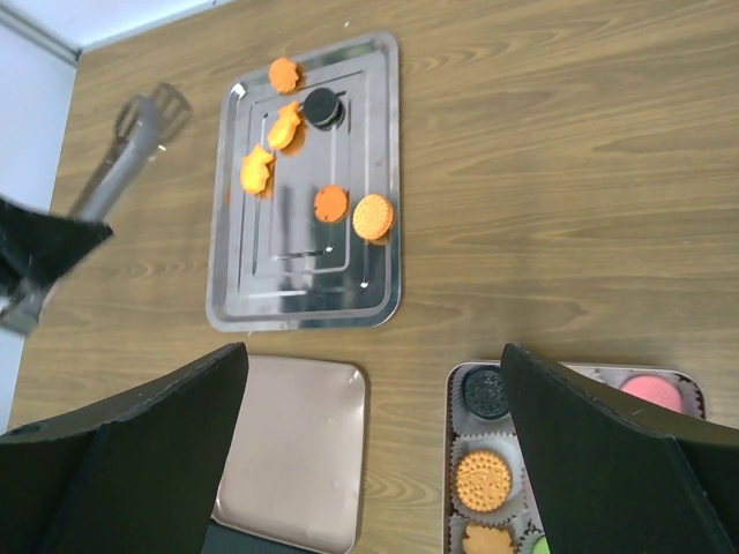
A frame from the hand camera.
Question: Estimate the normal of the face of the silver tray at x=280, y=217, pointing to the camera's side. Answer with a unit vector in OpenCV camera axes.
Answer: [-0.43, -0.16, -0.89]

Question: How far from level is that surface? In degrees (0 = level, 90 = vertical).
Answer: 0°

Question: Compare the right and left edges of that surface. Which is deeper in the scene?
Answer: the left edge

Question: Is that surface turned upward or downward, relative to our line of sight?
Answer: upward

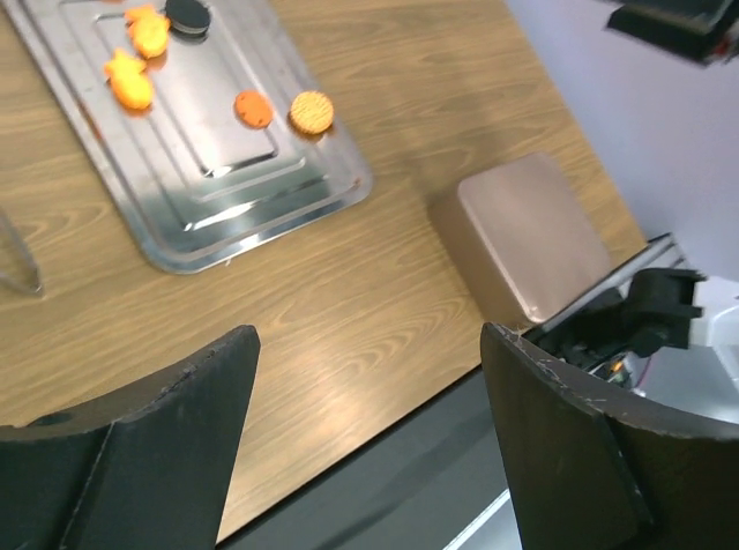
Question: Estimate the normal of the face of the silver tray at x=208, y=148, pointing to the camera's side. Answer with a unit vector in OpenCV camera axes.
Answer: [0.42, -0.32, -0.85]

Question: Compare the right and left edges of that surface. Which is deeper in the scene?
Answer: the right edge

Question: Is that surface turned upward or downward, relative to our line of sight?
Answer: upward

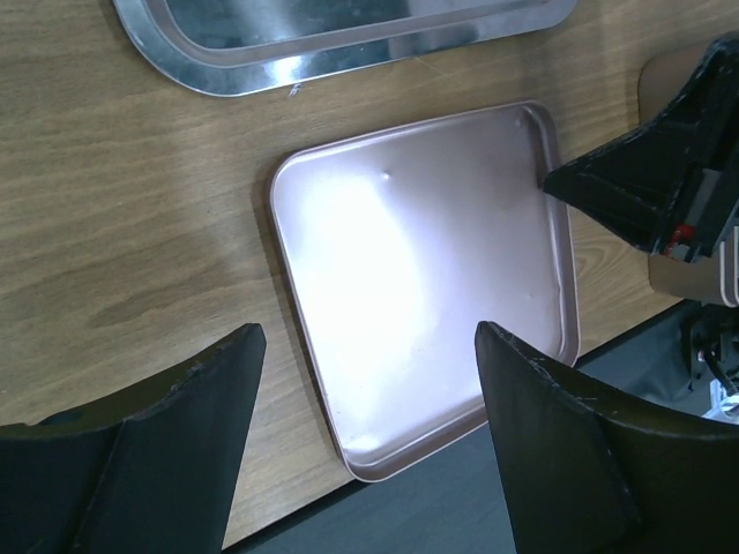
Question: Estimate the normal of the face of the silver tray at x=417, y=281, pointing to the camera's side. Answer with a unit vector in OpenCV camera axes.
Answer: [0.44, 0.14, -0.88]

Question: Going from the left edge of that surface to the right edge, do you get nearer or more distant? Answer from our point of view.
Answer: more distant

